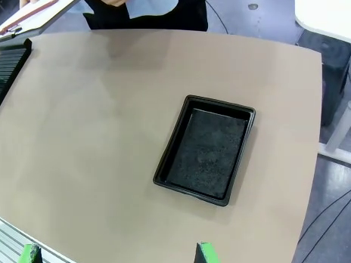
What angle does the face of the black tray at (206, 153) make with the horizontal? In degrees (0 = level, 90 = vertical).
0 degrees
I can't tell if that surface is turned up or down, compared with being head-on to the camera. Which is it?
up
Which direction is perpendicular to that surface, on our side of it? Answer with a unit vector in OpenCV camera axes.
x=-0.21, y=-0.45, z=-0.86
